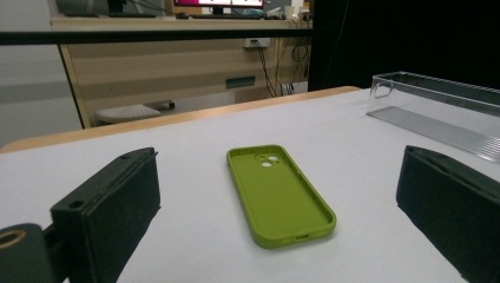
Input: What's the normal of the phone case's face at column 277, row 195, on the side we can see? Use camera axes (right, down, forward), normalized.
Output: [-0.01, -0.88, -0.47]
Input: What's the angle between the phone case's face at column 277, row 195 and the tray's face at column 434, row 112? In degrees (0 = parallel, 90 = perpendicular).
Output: 88°
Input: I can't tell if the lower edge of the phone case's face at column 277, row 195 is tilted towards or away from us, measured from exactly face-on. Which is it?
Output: towards
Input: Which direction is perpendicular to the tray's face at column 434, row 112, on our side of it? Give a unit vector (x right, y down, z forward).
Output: [-0.83, 0.25, -0.50]
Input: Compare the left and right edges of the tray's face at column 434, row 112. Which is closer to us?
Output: right
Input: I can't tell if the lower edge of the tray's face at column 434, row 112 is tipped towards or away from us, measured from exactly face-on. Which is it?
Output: away
